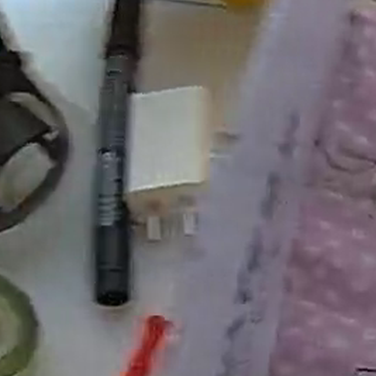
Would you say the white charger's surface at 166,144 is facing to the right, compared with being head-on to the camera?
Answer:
no
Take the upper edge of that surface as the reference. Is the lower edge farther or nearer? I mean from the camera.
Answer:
nearer
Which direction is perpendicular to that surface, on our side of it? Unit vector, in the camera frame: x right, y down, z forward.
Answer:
x=-0.16, y=-0.52, z=-0.84
